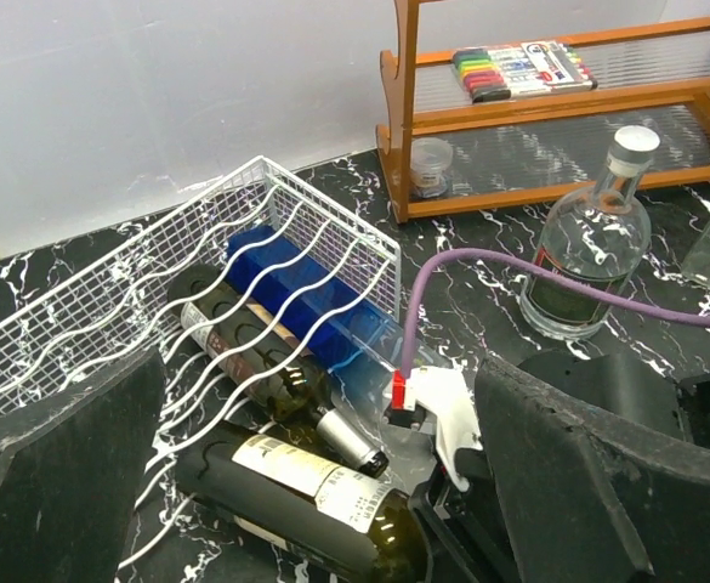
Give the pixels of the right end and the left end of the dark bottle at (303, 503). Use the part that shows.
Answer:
(430, 562) and (184, 446)
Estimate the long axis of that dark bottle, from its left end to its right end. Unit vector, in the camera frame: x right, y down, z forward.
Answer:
(0.89, 0.23, -0.38)
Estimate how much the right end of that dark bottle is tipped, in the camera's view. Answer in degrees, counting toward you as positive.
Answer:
22
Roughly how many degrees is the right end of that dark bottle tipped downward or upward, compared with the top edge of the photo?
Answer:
25° downward.
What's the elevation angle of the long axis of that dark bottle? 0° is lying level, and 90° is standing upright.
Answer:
8°.
